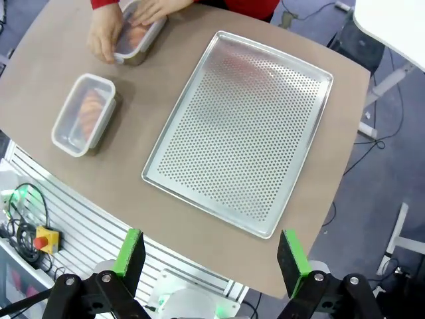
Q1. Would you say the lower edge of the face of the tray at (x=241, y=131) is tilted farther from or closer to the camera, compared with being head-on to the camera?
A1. closer to the camera

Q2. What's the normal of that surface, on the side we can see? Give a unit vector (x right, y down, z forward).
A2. [-0.11, -0.14, -0.98]

